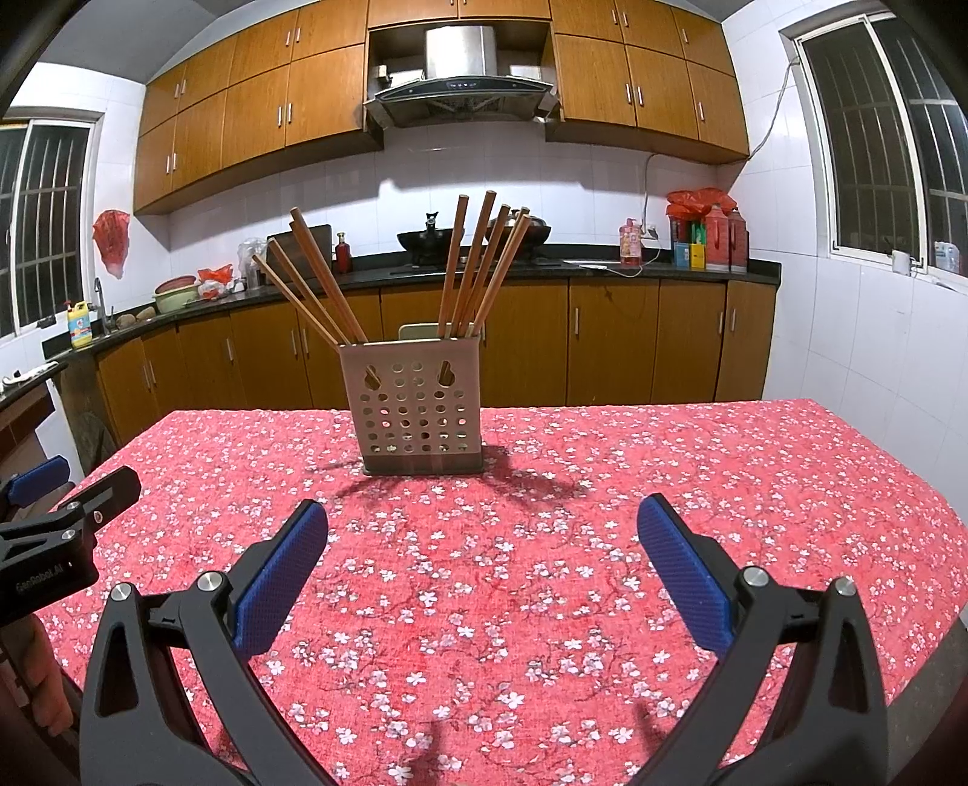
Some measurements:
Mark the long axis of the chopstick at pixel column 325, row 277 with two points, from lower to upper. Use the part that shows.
column 363, row 344 and column 290, row 210
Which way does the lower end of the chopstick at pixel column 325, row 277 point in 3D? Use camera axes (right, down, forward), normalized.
[0.29, 0.70, 0.65]
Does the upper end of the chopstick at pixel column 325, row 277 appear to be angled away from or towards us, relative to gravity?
towards
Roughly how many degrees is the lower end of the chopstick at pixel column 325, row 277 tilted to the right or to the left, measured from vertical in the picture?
right by 29 degrees
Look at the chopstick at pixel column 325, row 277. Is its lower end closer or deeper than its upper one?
deeper
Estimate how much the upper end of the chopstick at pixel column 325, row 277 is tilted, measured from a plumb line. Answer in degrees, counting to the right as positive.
-23
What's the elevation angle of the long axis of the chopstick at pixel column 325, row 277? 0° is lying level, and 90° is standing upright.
65 degrees
